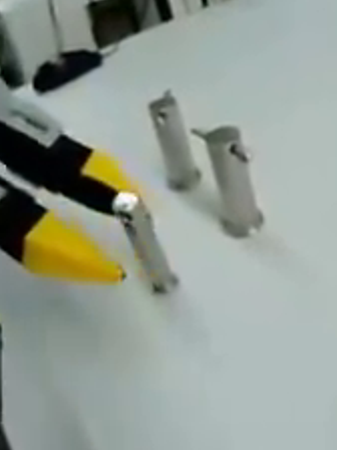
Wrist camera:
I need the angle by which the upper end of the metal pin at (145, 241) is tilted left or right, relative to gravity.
1° right
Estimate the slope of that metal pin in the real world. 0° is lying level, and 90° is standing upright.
89°
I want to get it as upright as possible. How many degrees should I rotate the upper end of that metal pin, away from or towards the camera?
turn it 1° towards the camera
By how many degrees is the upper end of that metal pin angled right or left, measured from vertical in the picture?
23° left
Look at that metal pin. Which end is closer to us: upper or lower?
the upper end
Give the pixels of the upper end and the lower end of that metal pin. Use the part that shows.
(124, 191) and (167, 291)
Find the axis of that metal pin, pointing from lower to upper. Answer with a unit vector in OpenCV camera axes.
x=-0.27, y=-0.74, z=-0.62
